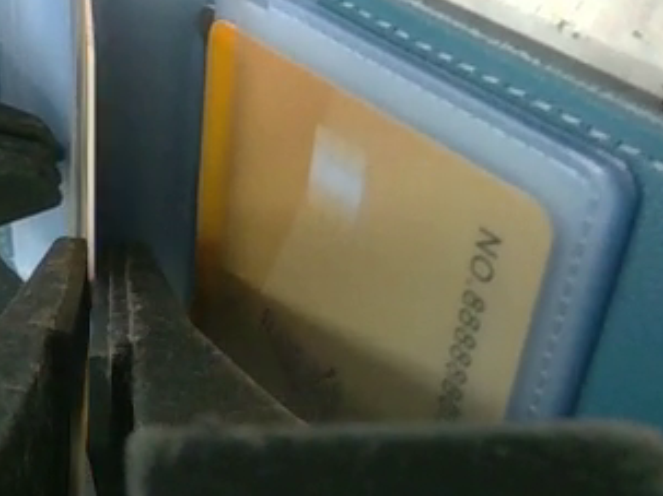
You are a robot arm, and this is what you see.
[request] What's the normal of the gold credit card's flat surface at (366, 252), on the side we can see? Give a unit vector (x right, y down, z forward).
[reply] [-0.77, 0.22, -0.60]
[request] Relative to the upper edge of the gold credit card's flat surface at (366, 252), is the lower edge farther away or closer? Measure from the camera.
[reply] farther away
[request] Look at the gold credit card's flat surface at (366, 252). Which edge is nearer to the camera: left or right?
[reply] right
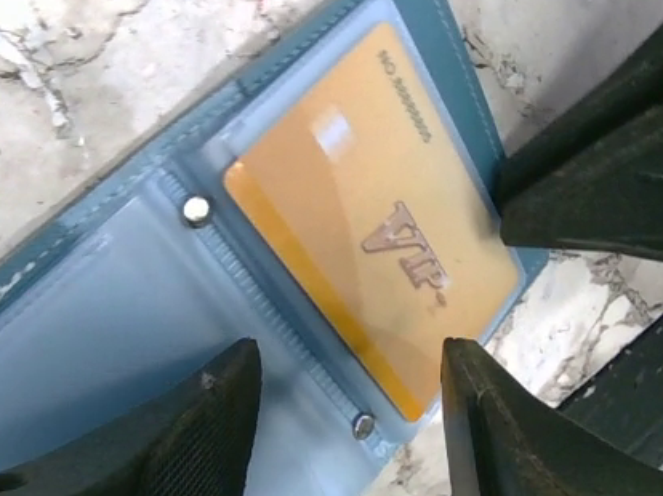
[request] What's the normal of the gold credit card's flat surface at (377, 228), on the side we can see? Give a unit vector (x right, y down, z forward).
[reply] [0.54, 0.15, -0.83]
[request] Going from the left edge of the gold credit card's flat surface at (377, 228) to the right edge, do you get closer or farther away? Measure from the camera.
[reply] farther away
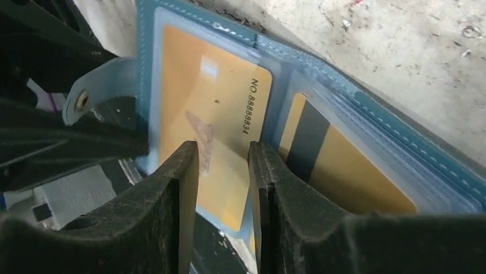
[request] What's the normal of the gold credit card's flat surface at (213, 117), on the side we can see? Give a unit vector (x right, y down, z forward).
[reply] [-0.58, 0.39, -0.72]
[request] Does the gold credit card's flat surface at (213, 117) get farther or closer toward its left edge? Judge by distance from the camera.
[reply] farther
